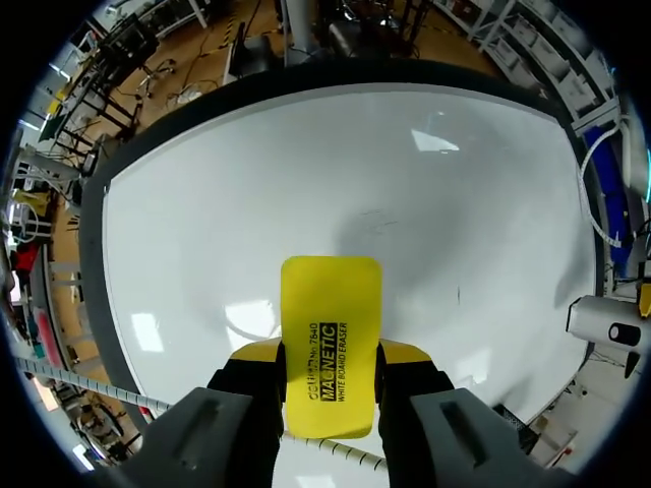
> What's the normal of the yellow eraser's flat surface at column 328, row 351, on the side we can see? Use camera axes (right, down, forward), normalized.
[-0.02, -0.18, -0.98]
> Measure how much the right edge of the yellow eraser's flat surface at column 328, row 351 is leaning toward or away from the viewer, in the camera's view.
Toward by 1°.
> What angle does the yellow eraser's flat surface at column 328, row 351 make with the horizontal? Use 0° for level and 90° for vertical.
7°.
